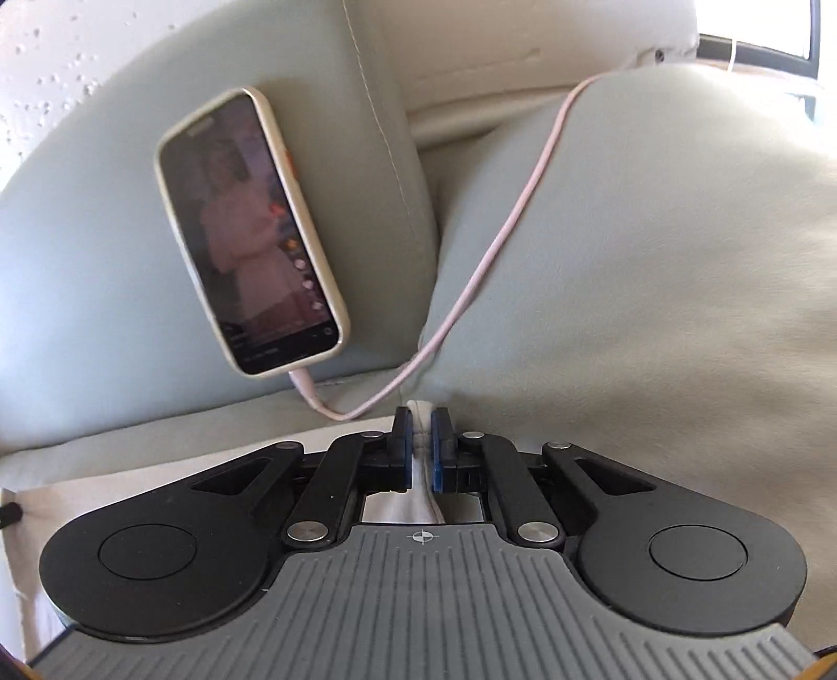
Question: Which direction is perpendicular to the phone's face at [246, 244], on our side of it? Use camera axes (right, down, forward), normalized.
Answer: x=-0.06, y=0.36, z=-0.93

